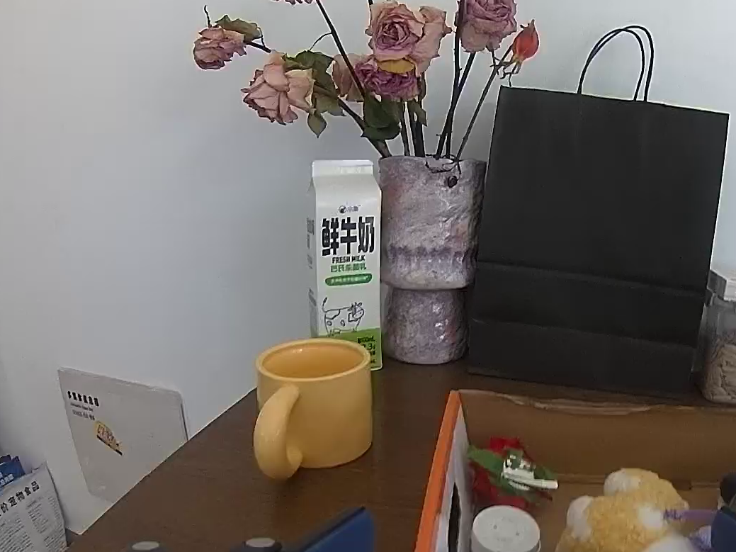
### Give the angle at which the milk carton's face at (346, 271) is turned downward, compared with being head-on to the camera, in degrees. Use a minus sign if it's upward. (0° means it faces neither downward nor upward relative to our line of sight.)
9

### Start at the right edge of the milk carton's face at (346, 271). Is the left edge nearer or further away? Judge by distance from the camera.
nearer

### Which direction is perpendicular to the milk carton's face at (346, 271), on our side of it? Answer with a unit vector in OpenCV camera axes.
x=0.25, y=0.16, z=-0.95

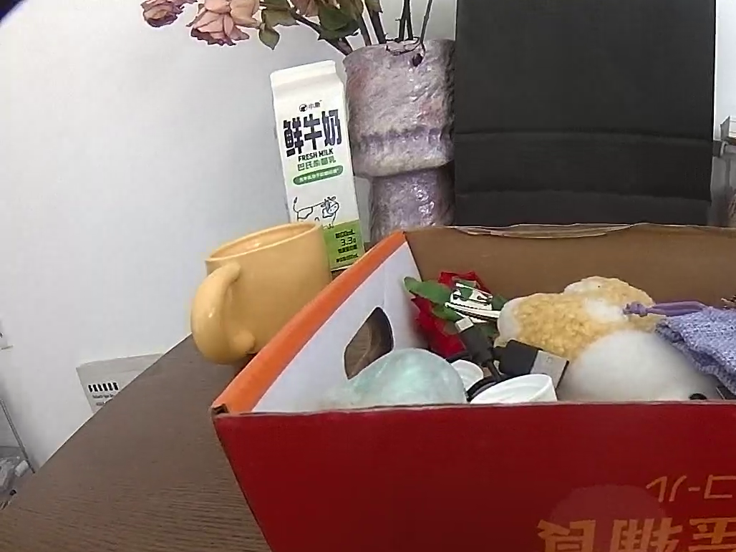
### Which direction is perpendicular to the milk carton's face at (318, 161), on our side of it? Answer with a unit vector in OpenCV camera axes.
x=0.21, y=0.19, z=-0.96

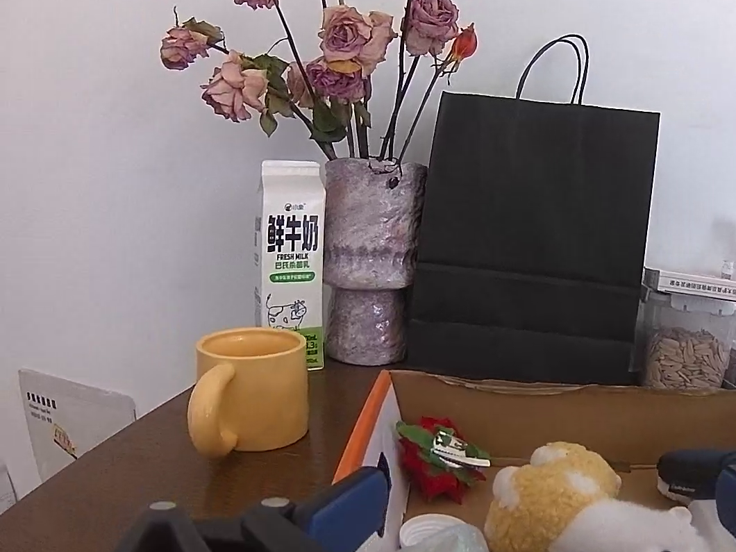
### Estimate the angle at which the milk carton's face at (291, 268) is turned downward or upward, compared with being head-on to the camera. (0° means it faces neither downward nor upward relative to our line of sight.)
down by 6°

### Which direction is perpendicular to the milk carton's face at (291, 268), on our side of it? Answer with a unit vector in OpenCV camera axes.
x=0.33, y=0.12, z=-0.94

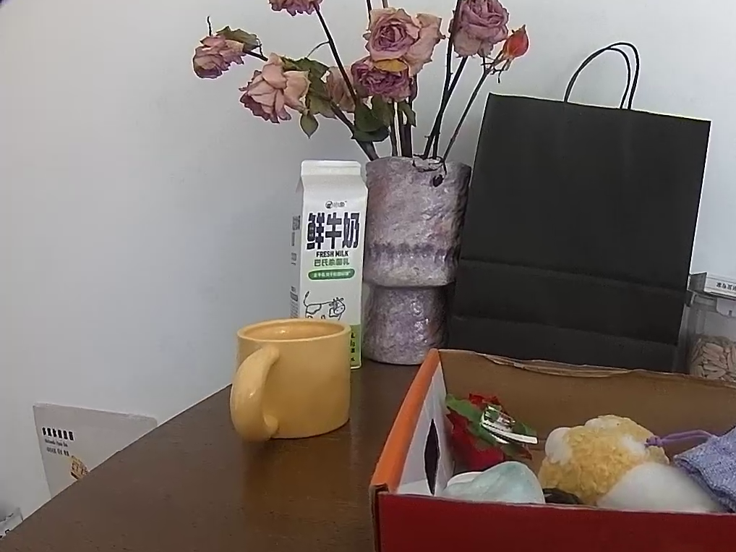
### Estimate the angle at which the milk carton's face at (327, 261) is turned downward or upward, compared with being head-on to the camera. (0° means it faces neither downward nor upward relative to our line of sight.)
down by 2°

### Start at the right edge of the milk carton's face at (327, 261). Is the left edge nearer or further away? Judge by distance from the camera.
nearer

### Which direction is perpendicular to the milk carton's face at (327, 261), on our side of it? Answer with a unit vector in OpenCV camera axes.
x=0.30, y=0.06, z=-0.95

